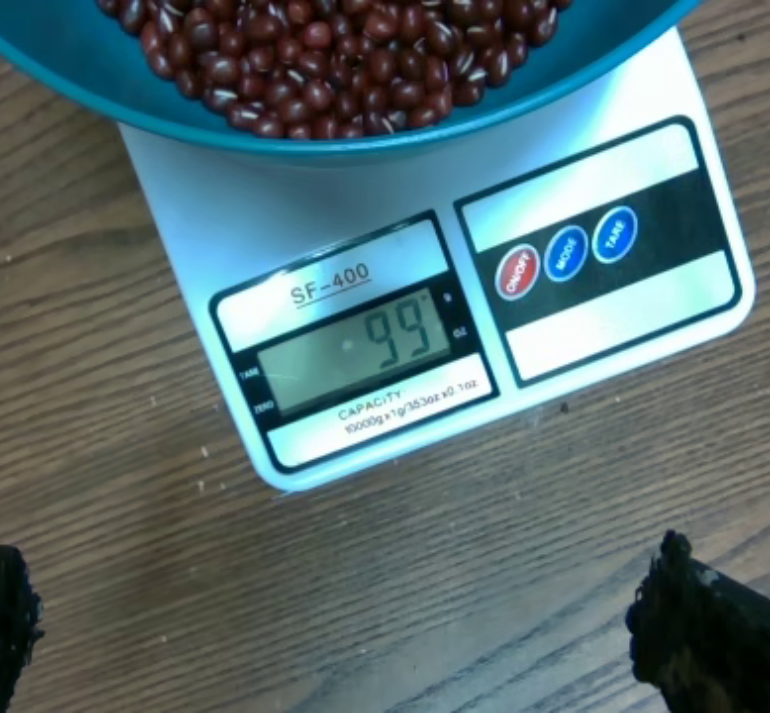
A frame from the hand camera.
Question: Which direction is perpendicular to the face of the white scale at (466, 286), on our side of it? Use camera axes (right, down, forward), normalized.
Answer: x=0.05, y=0.12, z=-0.99

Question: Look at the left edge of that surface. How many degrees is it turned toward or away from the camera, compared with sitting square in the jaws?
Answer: 0 degrees

